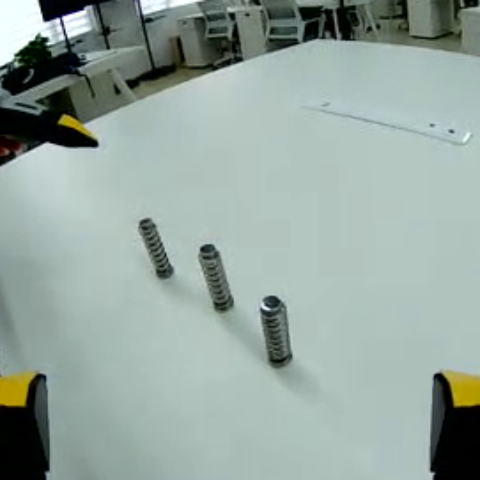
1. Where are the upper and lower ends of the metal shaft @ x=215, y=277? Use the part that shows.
x=205, y=245 and x=226, y=310
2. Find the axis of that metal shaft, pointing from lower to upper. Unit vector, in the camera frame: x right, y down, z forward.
x=-0.19, y=-0.78, z=-0.60
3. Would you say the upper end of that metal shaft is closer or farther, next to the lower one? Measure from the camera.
Closer.
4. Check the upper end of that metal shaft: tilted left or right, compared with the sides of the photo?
Left.
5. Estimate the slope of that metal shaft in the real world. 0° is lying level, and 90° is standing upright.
89 deg.
